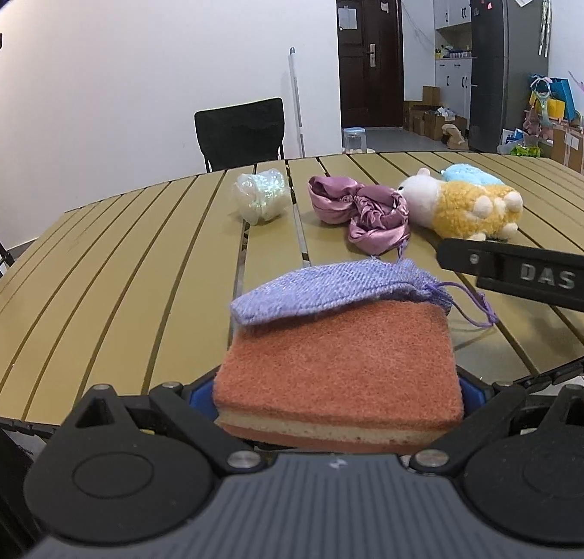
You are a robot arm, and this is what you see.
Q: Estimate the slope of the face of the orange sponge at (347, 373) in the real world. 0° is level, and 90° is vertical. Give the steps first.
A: Normal (right, down, forward): (-0.10, -0.83, -0.55)
Up: (-0.13, -0.81, -0.57)
Result: 2 degrees
